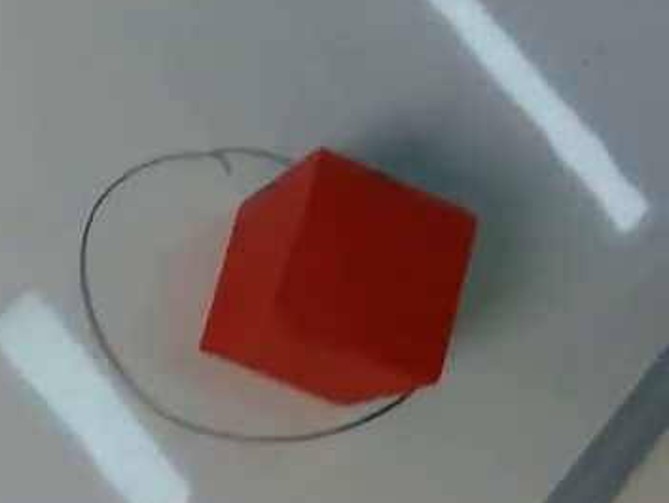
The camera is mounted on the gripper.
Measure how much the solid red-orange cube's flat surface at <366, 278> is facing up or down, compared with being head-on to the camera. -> up by 14°
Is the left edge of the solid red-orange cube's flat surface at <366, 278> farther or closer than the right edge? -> closer
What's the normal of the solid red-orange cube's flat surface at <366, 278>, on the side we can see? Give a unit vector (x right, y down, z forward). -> (0.40, -0.24, -0.89)
